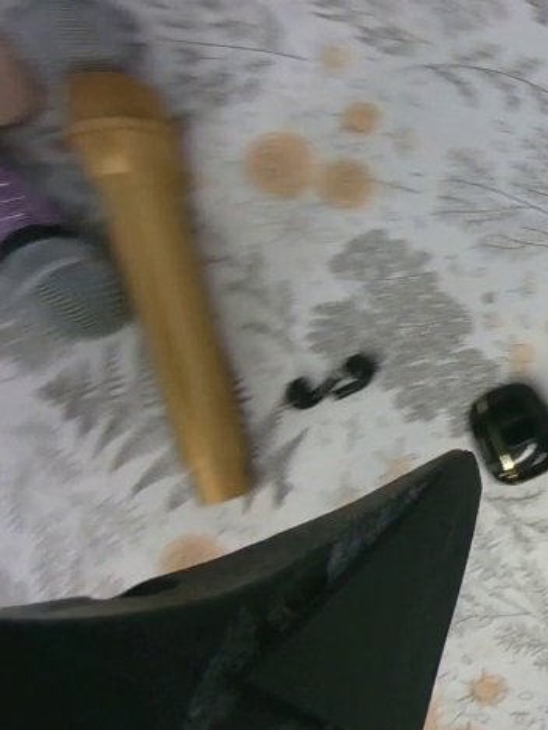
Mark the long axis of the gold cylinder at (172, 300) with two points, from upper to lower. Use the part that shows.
(106, 72) and (230, 498)
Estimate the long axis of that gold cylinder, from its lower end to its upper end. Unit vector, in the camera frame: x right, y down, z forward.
[-0.23, -0.97, 0.07]
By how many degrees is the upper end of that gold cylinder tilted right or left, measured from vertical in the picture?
Left by 16°.
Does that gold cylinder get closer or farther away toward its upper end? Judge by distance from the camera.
Farther away.
